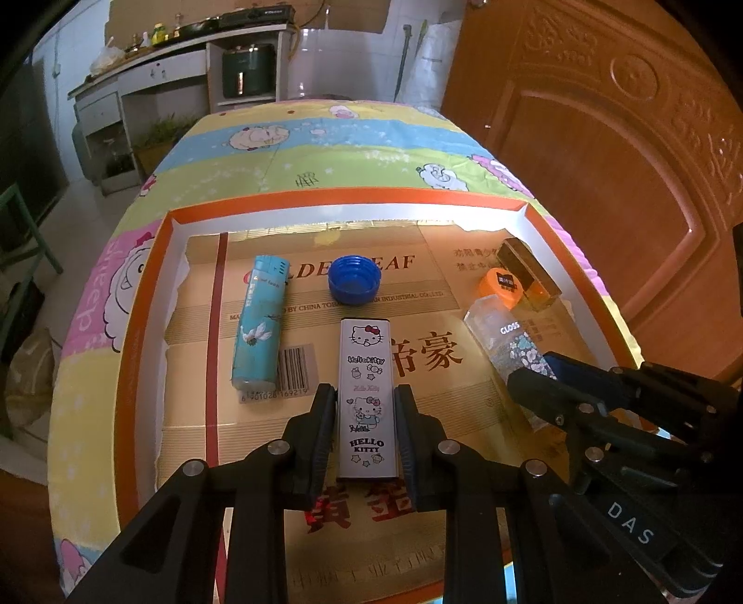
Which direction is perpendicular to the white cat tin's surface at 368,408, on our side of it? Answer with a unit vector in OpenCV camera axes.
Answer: (0.18, -0.64, -0.75)
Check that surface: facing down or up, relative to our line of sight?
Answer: Up
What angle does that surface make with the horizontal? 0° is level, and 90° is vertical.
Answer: 4°
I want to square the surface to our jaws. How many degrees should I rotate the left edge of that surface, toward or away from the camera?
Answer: Turn it away from the camera by 9°
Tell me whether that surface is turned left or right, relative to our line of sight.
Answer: Right
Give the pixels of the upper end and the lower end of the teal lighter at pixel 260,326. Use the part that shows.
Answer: 272,255 and 253,397
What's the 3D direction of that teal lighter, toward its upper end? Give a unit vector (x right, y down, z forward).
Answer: (-0.09, -0.80, 0.59)
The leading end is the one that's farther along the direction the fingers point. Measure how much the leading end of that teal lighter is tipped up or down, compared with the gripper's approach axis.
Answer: Up by 41°
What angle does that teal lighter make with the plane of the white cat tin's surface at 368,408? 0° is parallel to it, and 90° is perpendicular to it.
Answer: 3°
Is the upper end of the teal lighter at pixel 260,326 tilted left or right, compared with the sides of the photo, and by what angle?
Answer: Right by 8°
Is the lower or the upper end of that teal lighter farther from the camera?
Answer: Upper
